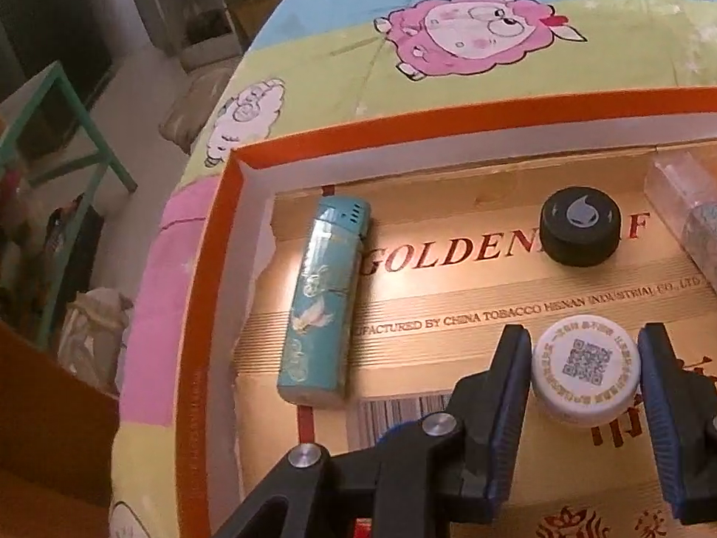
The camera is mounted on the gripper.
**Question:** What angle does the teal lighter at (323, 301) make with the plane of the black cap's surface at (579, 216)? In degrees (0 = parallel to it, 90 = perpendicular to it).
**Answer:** 1 degree

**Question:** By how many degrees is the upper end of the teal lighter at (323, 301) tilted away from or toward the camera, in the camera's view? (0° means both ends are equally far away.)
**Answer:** Away from the camera by 30 degrees

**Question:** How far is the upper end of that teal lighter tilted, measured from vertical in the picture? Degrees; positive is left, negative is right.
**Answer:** -9

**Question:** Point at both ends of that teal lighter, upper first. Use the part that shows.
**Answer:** (344, 195) and (311, 407)

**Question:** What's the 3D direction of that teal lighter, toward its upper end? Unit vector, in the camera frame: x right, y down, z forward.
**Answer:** x=0.13, y=-0.83, z=0.54

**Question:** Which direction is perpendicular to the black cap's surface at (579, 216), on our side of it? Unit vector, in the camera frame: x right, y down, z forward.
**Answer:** x=-0.32, y=-0.53, z=-0.78

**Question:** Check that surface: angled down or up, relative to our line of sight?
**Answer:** Up

